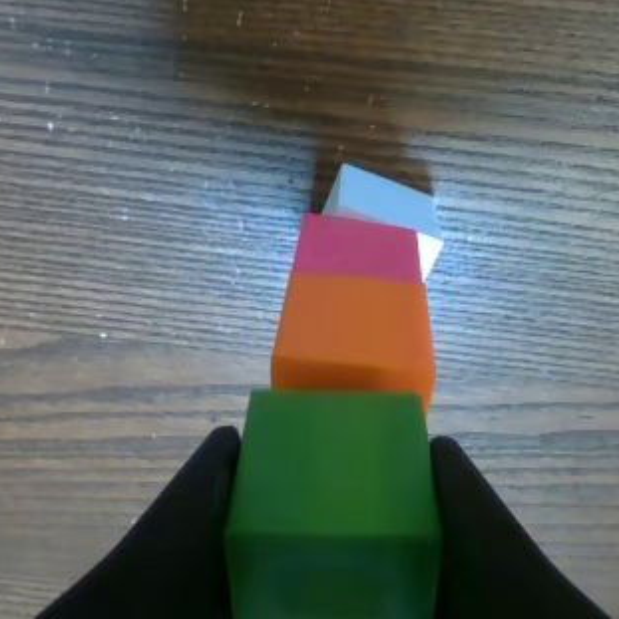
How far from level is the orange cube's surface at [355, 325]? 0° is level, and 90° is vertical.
85 deg.
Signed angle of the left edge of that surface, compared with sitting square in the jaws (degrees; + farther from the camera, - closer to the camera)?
-1
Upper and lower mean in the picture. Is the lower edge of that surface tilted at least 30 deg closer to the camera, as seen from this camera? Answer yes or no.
Yes.
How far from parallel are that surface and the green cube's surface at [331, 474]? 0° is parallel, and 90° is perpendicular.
4 deg.
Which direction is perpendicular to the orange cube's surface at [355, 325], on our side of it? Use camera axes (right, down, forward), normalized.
[0.01, -0.80, -0.61]
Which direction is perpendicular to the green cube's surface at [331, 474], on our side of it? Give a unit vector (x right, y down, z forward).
[-0.02, -0.75, -0.66]
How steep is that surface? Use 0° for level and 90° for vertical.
81 deg.
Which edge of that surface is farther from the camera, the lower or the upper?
Upper.
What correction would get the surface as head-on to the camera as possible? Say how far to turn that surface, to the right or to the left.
0 deg.
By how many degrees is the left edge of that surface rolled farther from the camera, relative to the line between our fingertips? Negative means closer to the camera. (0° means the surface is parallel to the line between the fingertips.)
1
